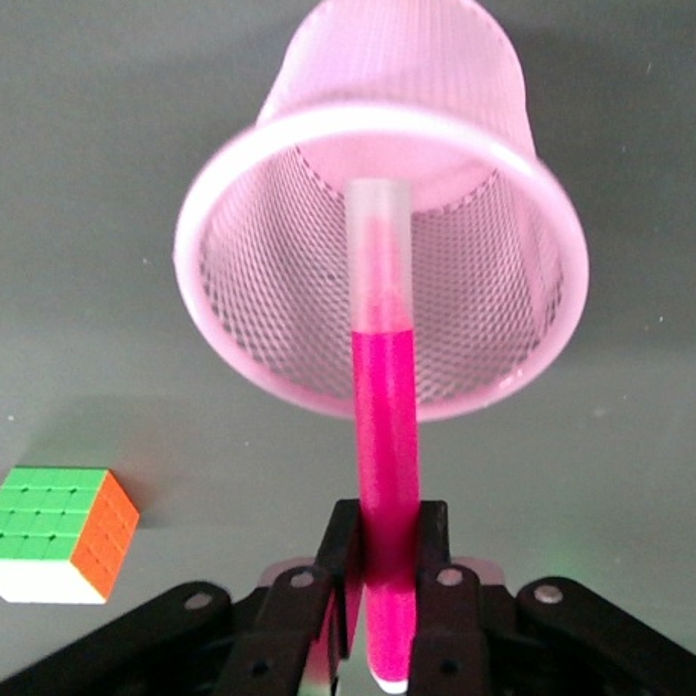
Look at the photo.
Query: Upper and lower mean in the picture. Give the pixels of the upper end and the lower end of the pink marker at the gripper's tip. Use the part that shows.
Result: (374, 178) and (397, 693)
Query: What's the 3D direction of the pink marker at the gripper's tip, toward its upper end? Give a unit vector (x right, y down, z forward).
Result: [-0.05, -0.99, -0.14]
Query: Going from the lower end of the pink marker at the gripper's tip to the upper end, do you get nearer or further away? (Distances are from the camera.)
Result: Nearer
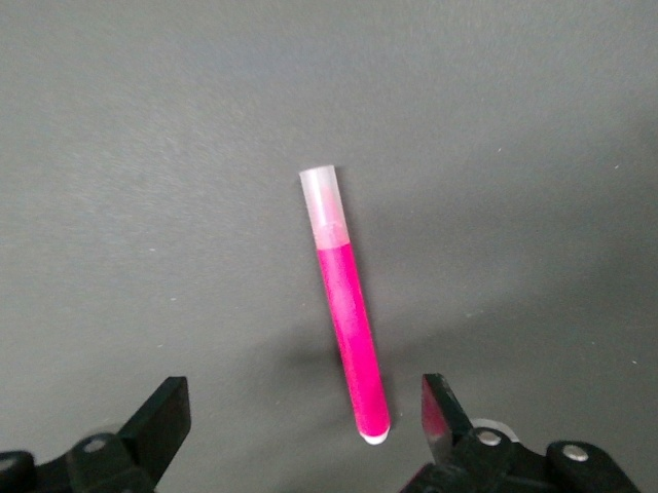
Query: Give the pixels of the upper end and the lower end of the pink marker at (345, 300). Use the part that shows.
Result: (315, 168) and (377, 444)
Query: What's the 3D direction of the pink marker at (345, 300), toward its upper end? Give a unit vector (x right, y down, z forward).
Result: [-0.22, -0.97, -0.06]
